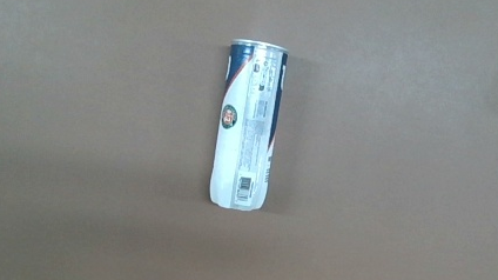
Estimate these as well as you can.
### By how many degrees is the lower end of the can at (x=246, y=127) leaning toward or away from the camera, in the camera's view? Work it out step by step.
Ends: lower (x=236, y=209); upper (x=257, y=41)
Axis, upper to lower (right, down, forward): (-0.13, 0.99, 0.10)
Result: away by 4°

